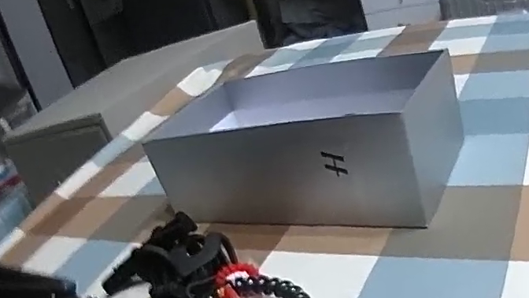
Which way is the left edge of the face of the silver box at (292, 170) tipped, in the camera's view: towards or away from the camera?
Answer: away from the camera
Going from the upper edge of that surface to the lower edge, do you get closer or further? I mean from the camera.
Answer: further
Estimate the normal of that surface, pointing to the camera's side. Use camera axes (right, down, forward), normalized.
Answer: (-0.51, 0.48, -0.71)
